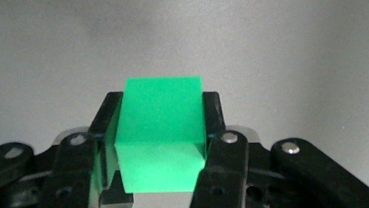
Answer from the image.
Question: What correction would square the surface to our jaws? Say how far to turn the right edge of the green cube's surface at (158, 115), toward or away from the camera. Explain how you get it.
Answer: Normal (right, down, forward): x=-0.01, y=-0.64, z=-0.77
Line between the fingertips: x=1.00, y=-0.02, z=-0.01
Result: turn it 1 deg toward the camera

